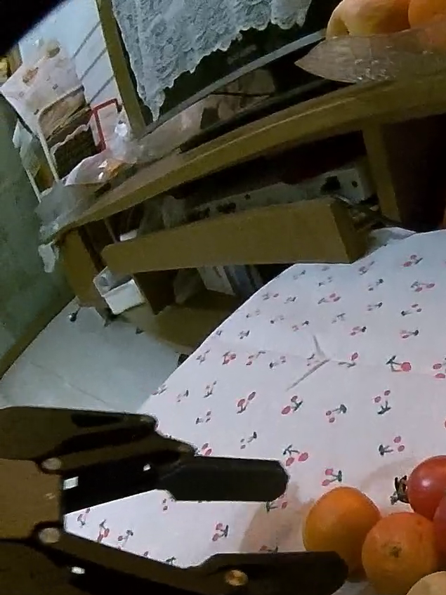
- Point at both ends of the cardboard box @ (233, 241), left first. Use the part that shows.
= (101, 267) and (368, 229)
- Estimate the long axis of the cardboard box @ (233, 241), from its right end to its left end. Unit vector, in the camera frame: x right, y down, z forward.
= [-0.47, -0.04, 0.88]
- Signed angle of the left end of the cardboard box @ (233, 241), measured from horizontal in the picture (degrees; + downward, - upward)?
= 8
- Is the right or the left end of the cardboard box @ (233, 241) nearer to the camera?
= right
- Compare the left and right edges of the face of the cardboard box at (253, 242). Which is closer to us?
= right
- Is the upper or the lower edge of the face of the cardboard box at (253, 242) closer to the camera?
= upper
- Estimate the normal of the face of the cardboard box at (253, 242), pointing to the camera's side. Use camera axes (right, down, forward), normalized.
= [-0.78, 0.47, -0.40]
